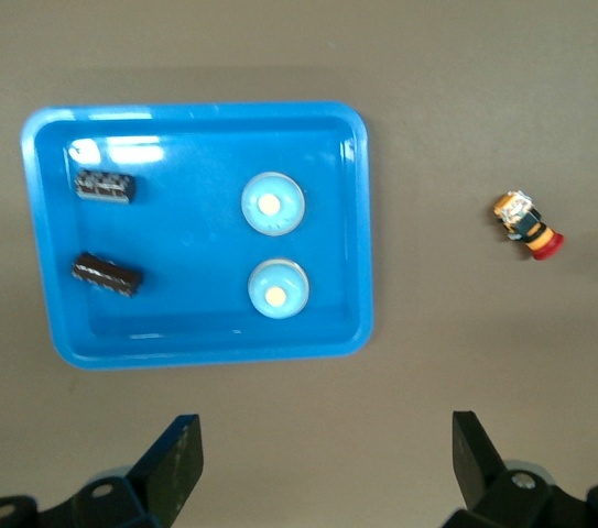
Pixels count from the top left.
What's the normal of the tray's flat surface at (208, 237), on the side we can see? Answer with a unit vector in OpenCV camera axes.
x=-0.04, y=0.17, z=-0.98
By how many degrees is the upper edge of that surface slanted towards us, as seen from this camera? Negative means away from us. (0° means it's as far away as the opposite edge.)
6
